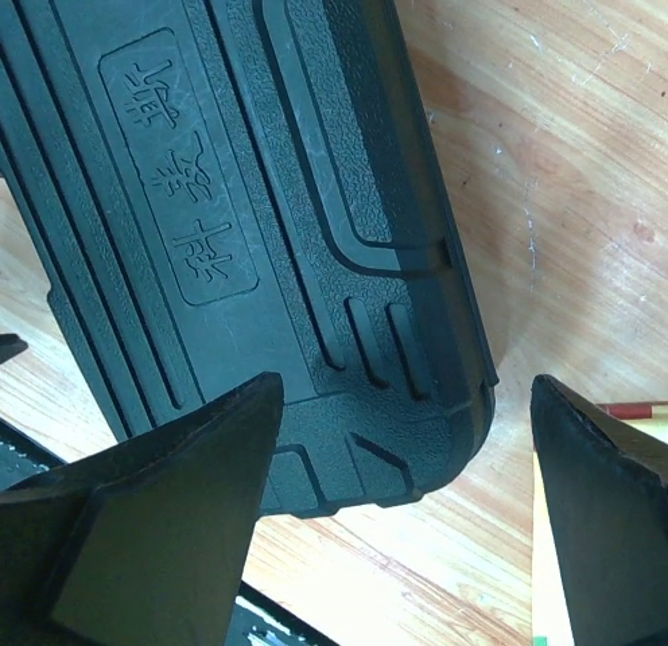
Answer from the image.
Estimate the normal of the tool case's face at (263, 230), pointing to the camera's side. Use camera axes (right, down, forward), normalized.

(-0.35, 0.25, -0.90)

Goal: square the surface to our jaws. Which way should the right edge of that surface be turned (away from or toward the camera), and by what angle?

Turn it away from the camera by 11°

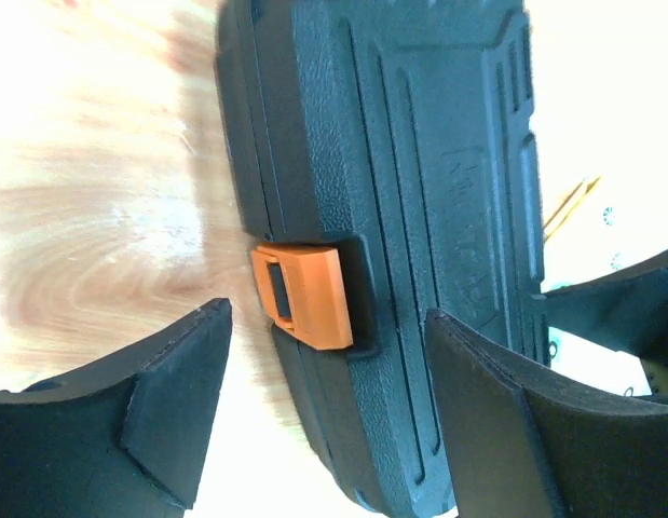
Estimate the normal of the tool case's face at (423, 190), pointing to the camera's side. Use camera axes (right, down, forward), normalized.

(0.61, 0.08, -0.79)

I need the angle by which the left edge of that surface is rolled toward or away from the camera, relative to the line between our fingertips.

Toward the camera by 38°

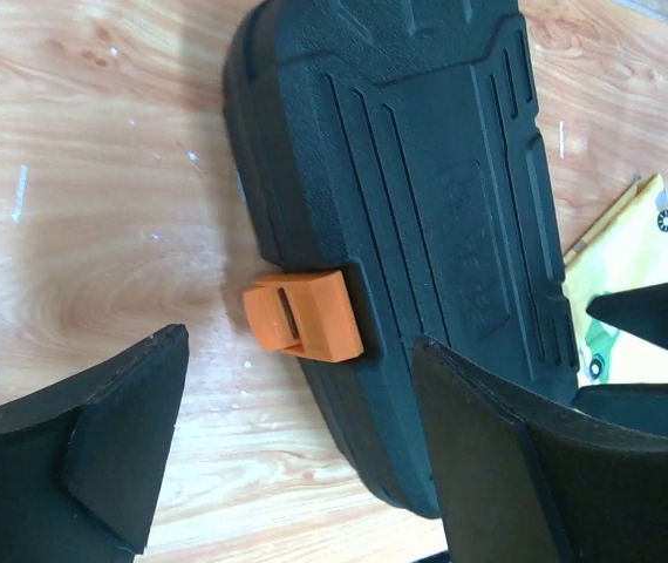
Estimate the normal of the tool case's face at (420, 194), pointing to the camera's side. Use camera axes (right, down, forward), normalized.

(0.53, 0.09, -0.84)

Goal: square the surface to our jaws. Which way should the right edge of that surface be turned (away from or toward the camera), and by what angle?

Turn it toward the camera by 28°

